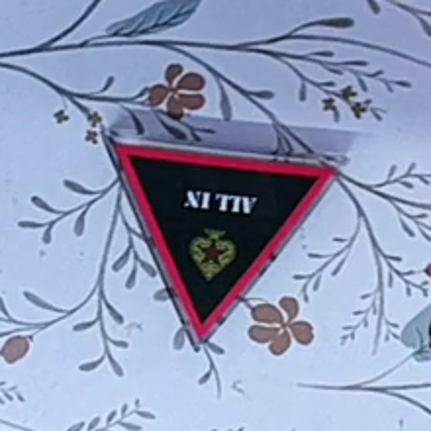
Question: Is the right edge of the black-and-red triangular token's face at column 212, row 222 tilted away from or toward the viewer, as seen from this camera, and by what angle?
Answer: 1 degree toward the viewer

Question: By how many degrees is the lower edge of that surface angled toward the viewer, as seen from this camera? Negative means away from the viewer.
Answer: -10

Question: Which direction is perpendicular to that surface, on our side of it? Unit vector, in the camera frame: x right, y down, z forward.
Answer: [-0.01, 0.17, -0.99]

